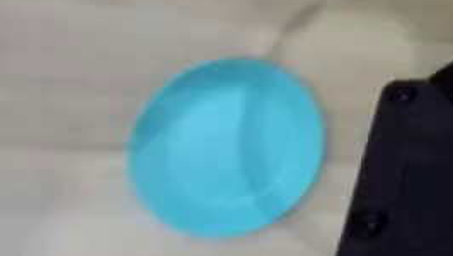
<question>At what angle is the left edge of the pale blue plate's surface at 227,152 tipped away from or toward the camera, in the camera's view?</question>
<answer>Away from the camera by 5 degrees.</answer>
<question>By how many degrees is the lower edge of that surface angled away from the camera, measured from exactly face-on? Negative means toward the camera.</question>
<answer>9</answer>
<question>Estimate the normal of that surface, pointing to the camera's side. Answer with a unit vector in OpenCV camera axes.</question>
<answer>(-0.09, 0.13, -0.99)</answer>
